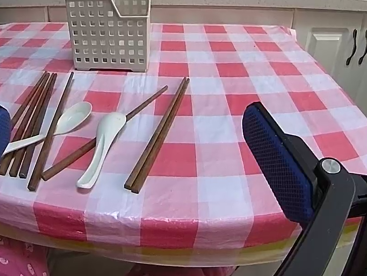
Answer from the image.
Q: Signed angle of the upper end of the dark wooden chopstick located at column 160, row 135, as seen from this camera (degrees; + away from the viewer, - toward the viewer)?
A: 49
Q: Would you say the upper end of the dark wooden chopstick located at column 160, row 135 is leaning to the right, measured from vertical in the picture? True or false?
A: true
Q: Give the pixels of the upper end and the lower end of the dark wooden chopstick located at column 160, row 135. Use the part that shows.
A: column 187, row 78 and column 129, row 190
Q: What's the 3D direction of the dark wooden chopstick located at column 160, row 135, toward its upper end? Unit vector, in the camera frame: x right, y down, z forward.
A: x=0.24, y=-0.63, z=0.74
